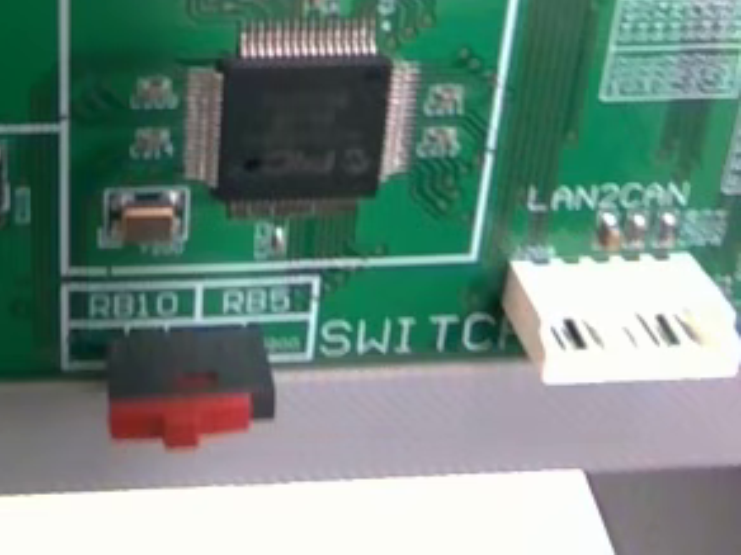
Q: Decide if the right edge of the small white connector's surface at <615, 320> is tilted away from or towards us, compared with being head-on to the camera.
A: away
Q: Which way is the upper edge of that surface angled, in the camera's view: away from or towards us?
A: away
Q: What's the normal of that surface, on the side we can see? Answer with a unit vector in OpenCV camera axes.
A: (0.27, -0.22, -0.94)
